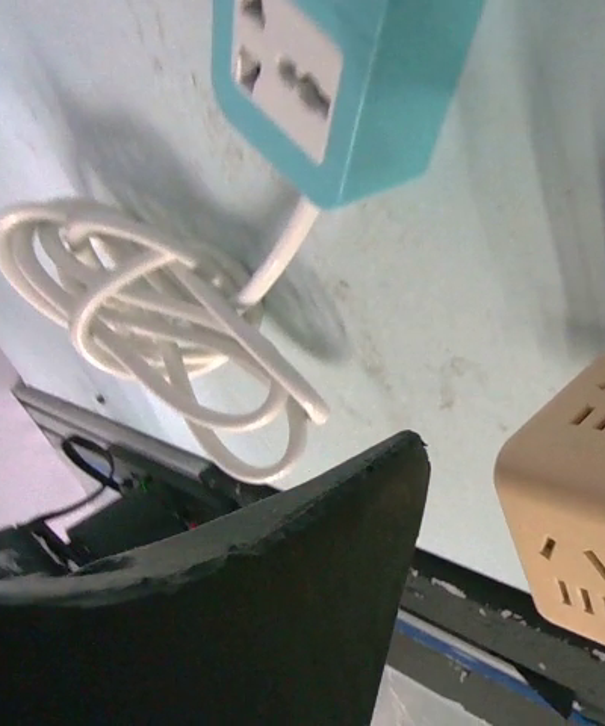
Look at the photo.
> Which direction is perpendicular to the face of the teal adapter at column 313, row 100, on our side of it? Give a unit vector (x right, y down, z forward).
[-0.77, 0.49, -0.41]
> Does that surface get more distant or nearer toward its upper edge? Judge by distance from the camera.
Nearer.
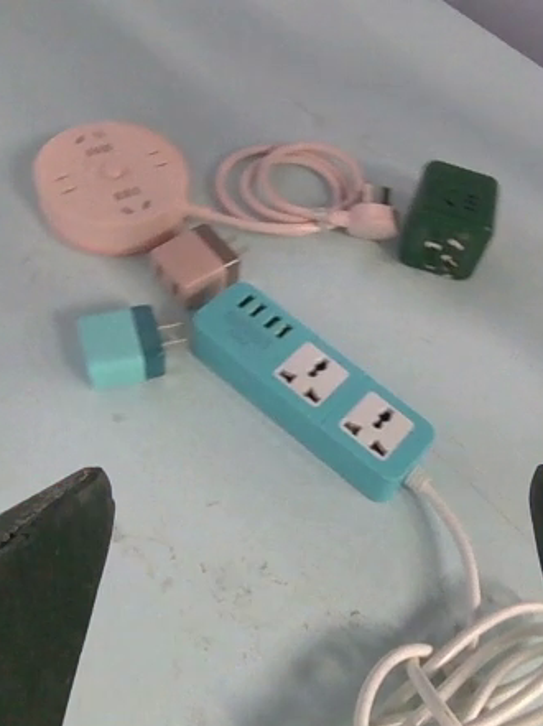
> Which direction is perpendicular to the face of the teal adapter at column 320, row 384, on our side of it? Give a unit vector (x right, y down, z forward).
[0.12, -0.55, -0.83]
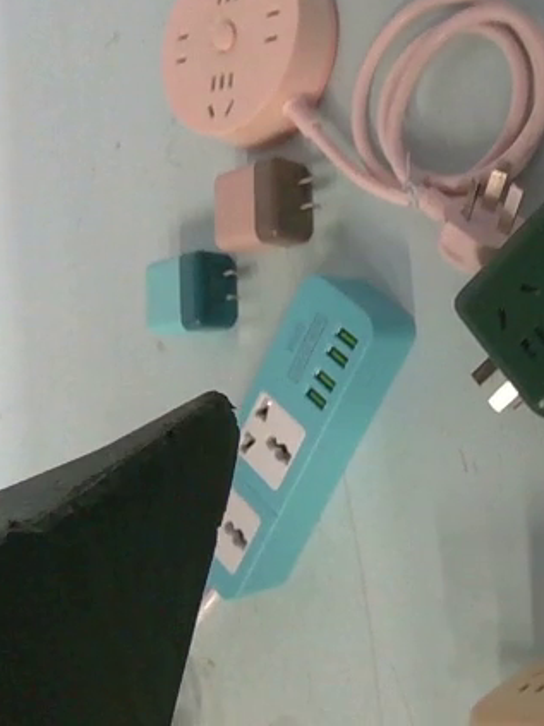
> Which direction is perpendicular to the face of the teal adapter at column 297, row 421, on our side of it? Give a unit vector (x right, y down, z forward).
[-0.70, -0.01, -0.71]
